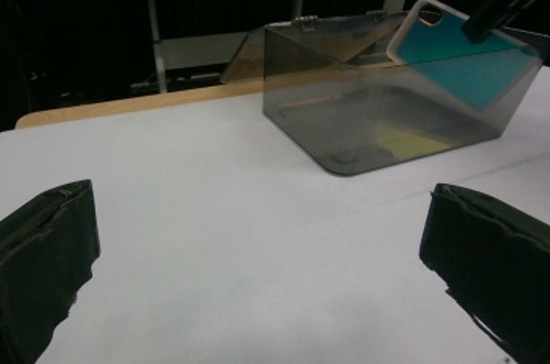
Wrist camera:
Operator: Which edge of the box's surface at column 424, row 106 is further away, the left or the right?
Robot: the right edge
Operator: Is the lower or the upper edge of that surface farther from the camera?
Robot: the lower edge
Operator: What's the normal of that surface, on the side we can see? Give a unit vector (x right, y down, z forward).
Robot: x=0.45, y=0.56, z=-0.69
